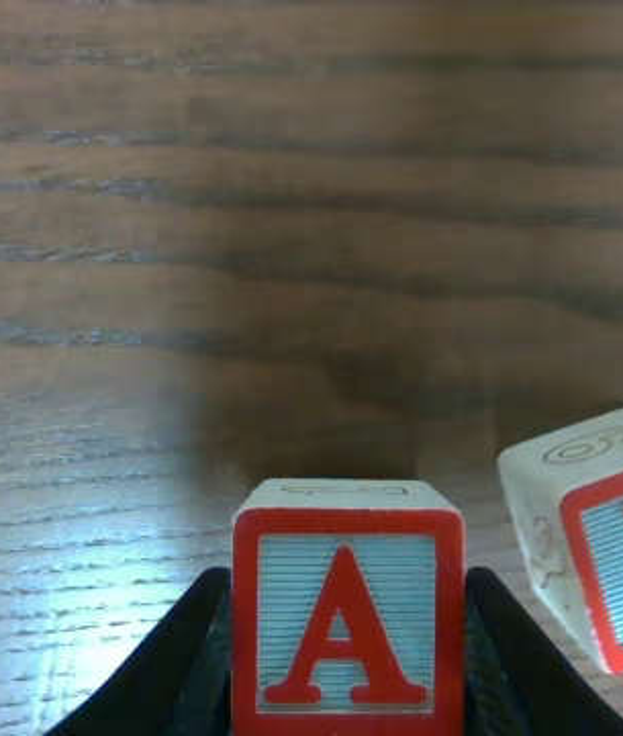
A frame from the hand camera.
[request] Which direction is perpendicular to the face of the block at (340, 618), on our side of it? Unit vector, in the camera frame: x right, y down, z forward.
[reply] (0.03, -0.18, -0.98)
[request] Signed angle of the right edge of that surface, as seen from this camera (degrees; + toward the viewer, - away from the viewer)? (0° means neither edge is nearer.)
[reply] -4
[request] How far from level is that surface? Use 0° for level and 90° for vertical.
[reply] 15°
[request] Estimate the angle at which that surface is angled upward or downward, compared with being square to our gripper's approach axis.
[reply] up by 36°
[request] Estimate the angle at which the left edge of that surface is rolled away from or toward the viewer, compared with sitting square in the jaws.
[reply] toward by 4°
